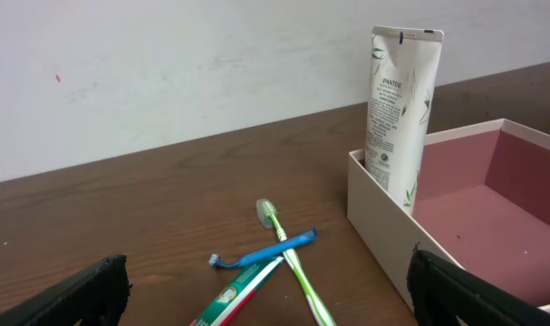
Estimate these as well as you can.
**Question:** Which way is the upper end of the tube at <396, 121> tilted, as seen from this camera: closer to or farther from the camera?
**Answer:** Closer

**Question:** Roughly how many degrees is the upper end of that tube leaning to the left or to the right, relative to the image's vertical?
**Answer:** 4 degrees right

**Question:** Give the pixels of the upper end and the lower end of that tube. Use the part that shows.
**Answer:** <402, 24> and <390, 211>

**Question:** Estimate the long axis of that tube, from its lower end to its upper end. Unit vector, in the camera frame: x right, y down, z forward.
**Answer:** x=-0.09, y=-0.92, z=-0.37

